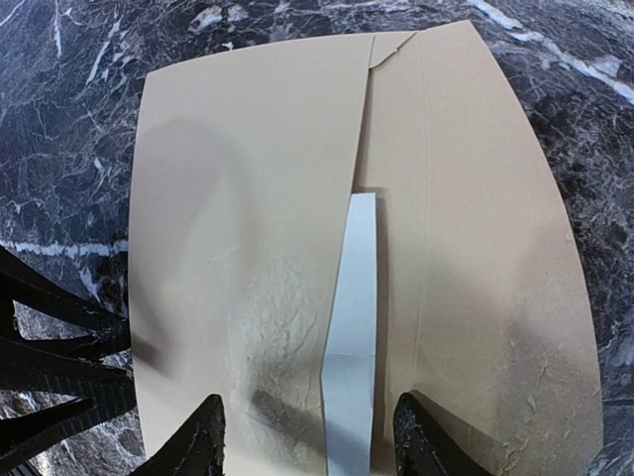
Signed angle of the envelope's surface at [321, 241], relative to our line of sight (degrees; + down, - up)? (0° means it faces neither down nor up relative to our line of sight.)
-1
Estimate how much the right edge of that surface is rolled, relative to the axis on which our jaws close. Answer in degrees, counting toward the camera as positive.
17
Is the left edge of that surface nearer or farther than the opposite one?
farther
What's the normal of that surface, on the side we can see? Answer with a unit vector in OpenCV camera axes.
x=-0.28, y=-0.03, z=-0.96
